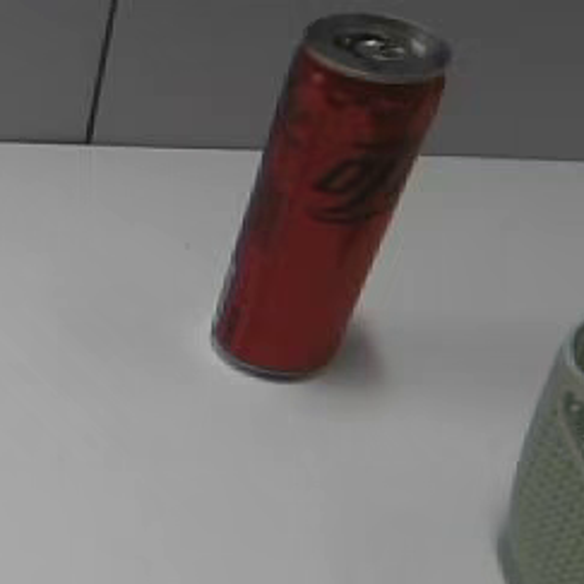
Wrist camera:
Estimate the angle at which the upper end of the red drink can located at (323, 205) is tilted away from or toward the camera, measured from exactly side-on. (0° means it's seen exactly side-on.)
32° toward the camera

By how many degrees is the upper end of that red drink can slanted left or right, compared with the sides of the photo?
21° right

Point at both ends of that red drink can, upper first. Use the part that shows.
(393, 19) and (260, 373)

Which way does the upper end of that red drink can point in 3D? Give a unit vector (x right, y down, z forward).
x=0.25, y=-0.77, z=-0.58

